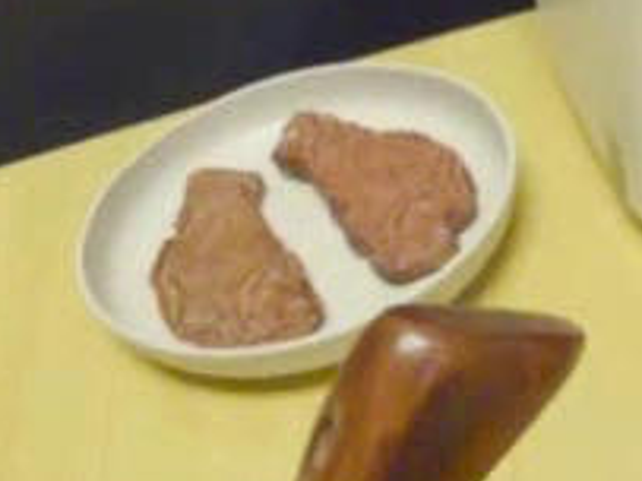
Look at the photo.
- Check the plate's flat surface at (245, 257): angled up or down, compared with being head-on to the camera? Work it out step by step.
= Normal (right, down, forward): x=-0.34, y=-0.69, z=-0.64
Result: up
